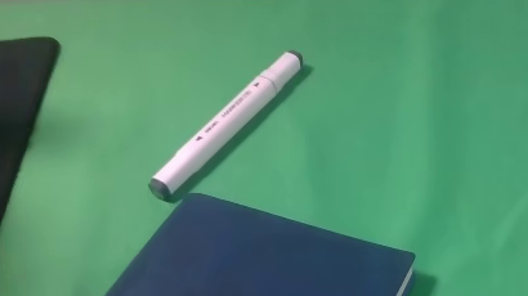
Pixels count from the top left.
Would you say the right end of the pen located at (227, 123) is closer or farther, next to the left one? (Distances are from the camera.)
Farther
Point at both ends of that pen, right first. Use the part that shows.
(299, 56) and (152, 192)
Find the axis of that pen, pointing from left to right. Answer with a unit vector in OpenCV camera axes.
(0.61, -0.61, 0.51)
